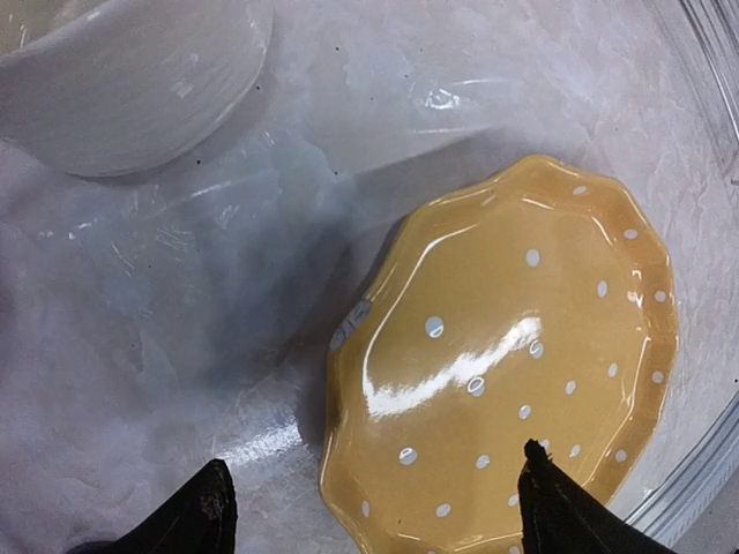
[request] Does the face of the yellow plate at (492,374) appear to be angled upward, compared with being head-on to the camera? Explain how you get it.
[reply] Normal (right, down, forward): [0.30, 0.11, -0.95]
Result: no
